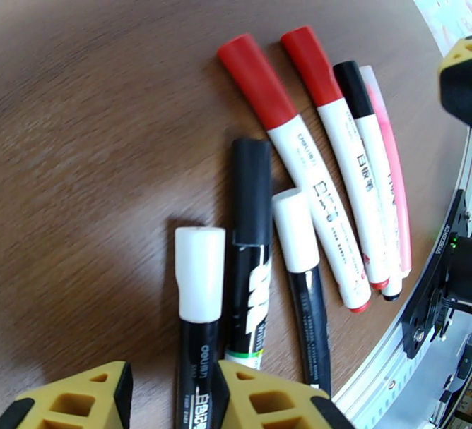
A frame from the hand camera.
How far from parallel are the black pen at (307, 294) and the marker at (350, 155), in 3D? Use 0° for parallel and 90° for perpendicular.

8 deg

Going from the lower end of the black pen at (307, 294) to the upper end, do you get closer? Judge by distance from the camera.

yes

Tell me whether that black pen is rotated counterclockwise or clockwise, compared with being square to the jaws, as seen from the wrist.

CCW

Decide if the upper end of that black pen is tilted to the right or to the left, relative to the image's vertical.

left

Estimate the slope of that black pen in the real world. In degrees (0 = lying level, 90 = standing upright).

0 deg

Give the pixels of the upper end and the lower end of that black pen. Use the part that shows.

(286, 190) and (316, 397)

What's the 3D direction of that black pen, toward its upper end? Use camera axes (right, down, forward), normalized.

[-0.27, -0.94, -0.21]

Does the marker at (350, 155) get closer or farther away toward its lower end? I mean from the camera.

farther away

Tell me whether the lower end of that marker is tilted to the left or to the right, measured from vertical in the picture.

right

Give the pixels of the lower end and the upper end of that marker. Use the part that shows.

(380, 289) and (293, 30)

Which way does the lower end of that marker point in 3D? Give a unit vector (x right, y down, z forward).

[0.38, 0.89, 0.26]

